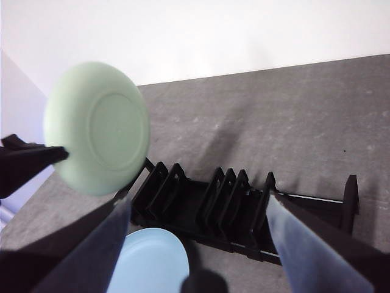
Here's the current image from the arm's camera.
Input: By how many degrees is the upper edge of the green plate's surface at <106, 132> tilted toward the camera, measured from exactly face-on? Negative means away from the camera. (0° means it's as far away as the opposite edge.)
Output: 2
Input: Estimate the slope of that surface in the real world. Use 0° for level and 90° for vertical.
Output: 88 deg
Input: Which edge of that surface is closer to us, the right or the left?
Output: left
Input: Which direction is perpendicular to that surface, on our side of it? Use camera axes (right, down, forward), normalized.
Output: x=0.82, y=0.06, z=-0.56
